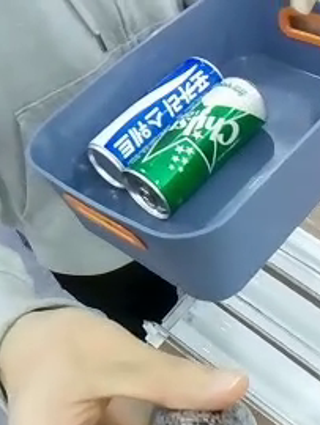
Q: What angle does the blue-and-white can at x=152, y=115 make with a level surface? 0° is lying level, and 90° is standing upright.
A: 0 degrees
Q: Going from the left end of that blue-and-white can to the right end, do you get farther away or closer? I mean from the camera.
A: farther away
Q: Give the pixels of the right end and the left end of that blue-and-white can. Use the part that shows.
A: x=212, y=63 and x=95, y=168
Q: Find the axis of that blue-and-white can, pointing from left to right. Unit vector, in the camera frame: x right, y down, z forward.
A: x=0.66, y=-0.69, z=0.31
